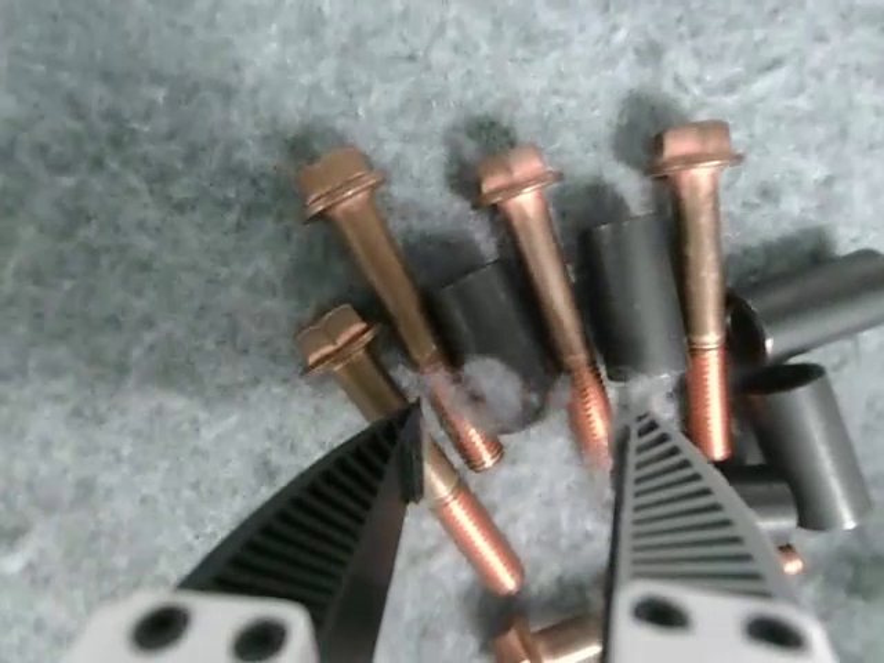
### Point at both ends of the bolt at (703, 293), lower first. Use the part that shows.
(715, 460) and (690, 123)

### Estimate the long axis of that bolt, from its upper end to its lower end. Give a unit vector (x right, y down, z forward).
x=0.13, y=0.98, z=0.13

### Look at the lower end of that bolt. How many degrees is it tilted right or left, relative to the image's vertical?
4° right

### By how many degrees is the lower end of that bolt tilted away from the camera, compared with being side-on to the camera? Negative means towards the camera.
7

